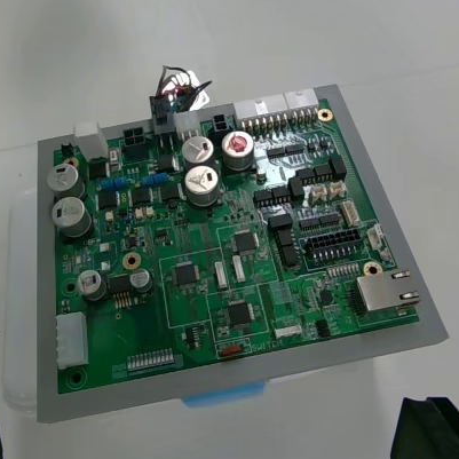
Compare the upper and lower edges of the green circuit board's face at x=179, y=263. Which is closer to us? The lower edge
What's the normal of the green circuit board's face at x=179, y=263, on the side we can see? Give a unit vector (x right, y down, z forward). (-0.03, -0.41, -0.91)
